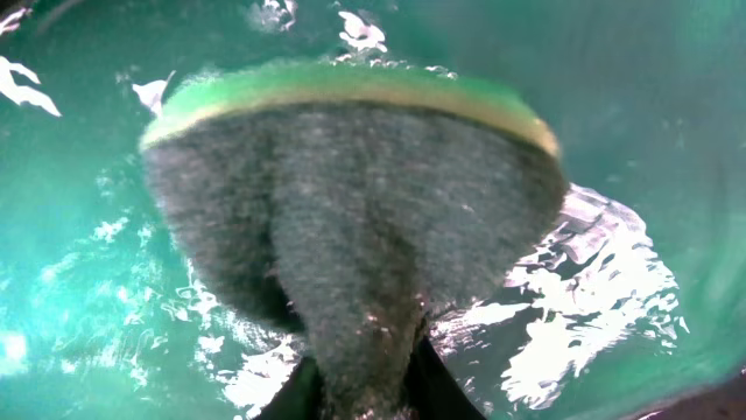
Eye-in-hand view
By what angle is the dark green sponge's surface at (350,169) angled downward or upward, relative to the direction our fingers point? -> 3° down
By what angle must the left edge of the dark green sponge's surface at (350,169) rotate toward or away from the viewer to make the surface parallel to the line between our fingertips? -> Turn it 4° away from the viewer
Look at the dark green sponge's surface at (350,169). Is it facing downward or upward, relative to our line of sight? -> Down
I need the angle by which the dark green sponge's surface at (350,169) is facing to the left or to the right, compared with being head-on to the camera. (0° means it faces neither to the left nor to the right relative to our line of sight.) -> 1° right
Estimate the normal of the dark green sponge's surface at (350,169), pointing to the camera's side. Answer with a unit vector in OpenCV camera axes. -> x=0.06, y=0.48, z=-0.87
